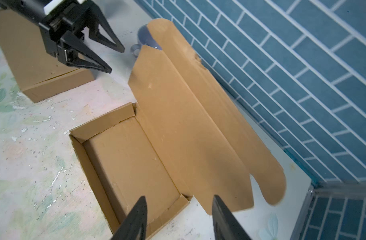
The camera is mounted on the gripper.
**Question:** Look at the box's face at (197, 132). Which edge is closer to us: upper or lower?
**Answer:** the upper edge

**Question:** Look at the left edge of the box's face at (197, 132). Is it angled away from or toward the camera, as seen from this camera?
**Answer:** away from the camera

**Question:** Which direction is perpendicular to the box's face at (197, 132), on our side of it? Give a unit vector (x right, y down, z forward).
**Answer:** x=-0.68, y=0.31, z=-0.67

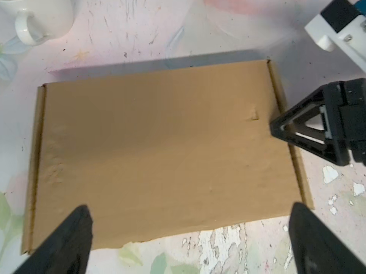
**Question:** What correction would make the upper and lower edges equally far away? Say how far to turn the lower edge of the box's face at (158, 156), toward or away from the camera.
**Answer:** turn it 5 degrees away from the camera

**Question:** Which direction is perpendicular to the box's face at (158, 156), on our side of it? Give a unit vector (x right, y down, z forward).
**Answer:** x=0.01, y=-0.16, z=-0.99

